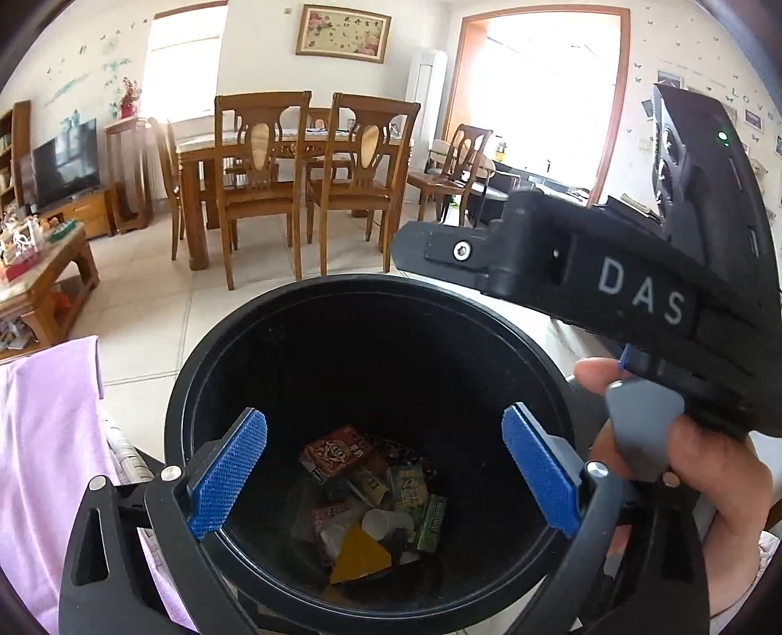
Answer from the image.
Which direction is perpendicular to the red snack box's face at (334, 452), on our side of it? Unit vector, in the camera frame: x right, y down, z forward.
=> x=0.38, y=-0.53, z=-0.76
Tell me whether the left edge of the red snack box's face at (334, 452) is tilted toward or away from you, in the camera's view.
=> Toward me
